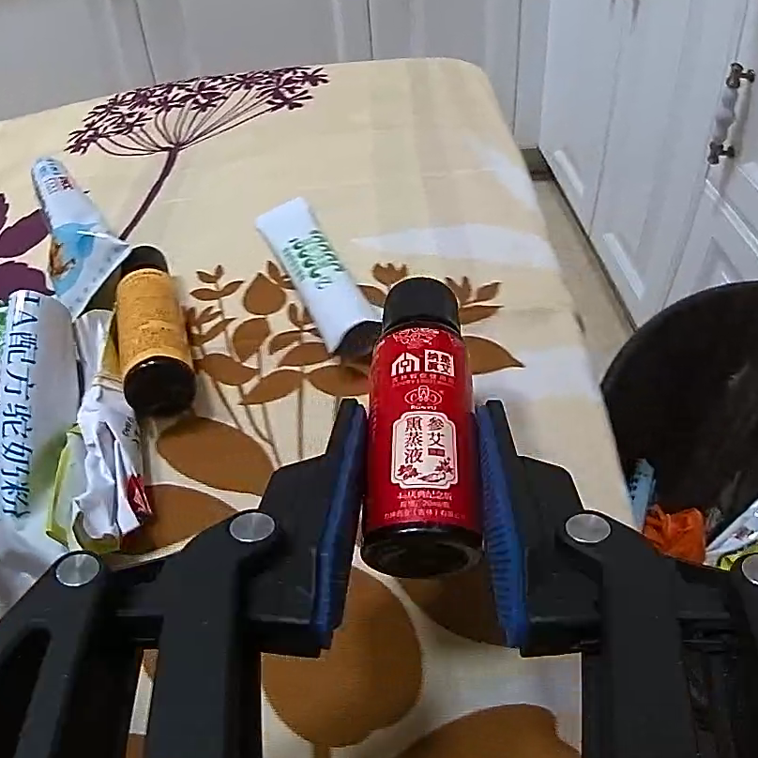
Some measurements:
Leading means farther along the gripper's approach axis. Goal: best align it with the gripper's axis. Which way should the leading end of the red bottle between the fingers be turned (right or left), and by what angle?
0°
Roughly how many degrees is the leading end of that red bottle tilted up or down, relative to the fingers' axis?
29° up
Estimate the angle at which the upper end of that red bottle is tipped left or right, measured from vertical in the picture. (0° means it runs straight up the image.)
0°
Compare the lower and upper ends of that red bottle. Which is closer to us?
The lower end
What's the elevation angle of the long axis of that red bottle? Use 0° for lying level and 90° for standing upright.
0°
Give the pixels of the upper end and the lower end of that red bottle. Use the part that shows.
column 423, row 277 and column 423, row 577
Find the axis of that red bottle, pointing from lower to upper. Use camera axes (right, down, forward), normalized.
[0.05, -0.81, 0.59]
